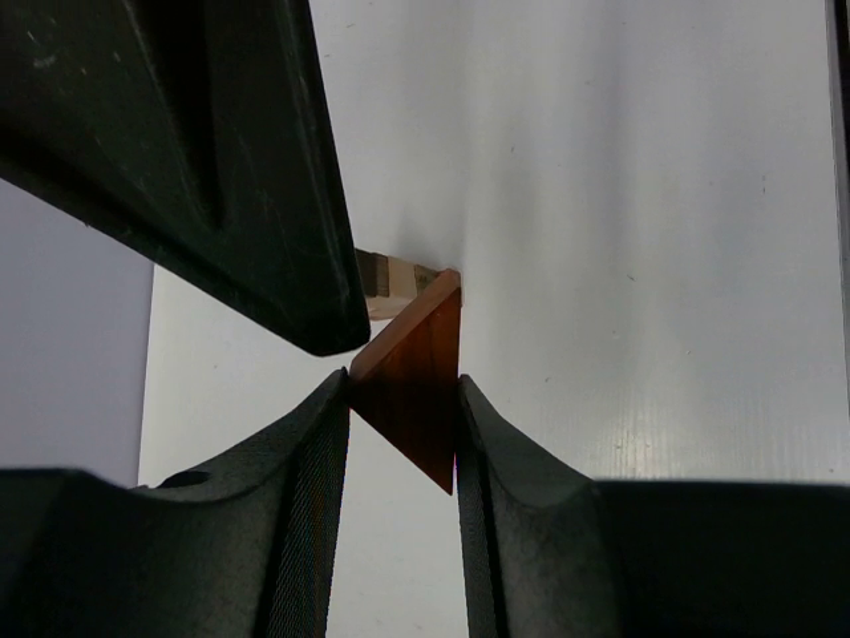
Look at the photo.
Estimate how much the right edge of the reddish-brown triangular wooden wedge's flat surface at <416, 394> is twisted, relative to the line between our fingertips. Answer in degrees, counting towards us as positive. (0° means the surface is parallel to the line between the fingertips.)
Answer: -13
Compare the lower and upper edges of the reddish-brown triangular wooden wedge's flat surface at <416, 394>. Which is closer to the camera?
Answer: The upper edge
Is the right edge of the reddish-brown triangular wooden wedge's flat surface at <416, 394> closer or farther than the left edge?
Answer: Farther
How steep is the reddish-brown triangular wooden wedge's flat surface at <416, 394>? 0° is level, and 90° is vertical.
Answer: 52°
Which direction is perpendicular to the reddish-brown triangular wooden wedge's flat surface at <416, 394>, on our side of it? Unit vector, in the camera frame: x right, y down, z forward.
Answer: x=0.22, y=0.31, z=-0.92
